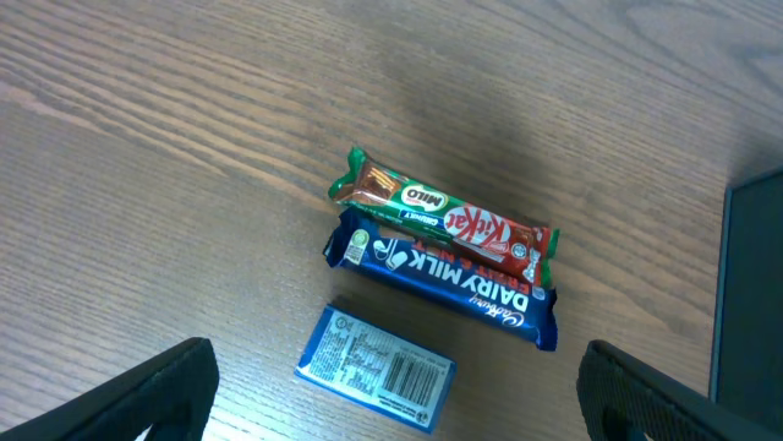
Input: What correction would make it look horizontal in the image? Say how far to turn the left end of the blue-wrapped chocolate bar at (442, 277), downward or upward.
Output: turn it 22 degrees downward
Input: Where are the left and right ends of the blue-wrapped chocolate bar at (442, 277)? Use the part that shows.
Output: (332, 232) and (563, 325)
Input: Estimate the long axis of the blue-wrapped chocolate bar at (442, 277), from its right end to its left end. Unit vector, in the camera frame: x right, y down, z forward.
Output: (-0.93, -0.38, 0.00)
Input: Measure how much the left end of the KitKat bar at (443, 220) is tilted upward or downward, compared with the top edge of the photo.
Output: 24 degrees upward
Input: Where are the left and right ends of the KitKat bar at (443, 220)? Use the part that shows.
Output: (336, 173) and (557, 270)
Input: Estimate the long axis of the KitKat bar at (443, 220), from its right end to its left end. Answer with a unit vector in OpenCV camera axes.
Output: (-0.92, -0.40, 0.01)
